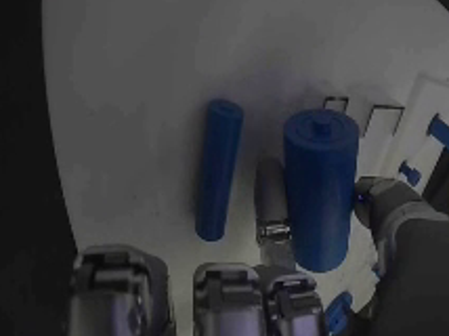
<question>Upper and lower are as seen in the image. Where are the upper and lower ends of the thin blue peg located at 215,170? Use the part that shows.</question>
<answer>228,100 and 206,240</answer>
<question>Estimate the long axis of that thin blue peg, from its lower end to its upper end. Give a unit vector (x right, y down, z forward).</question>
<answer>[0.18, -0.87, -0.47]</answer>
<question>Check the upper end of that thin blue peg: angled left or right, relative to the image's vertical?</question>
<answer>Right</answer>
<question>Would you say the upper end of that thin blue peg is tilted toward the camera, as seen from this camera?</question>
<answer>Yes</answer>
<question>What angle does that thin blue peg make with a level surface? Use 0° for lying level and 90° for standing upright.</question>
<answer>1 deg</answer>
